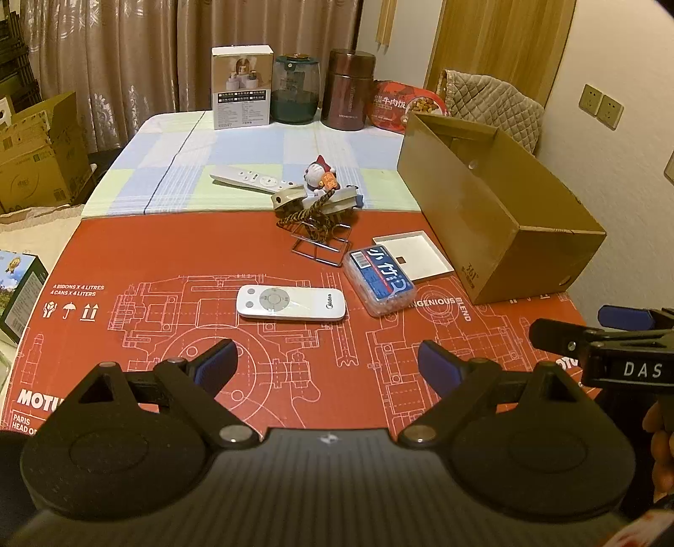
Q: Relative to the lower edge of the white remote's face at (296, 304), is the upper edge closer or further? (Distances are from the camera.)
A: further
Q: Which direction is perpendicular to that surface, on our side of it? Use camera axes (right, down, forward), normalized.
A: [0.15, -0.64, -0.75]
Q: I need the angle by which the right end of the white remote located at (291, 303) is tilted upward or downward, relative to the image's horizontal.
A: down by 2°
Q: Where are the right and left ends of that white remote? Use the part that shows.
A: (345, 305) and (236, 301)
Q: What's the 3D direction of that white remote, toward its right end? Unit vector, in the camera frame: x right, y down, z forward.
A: [0.99, 0.04, 0.16]
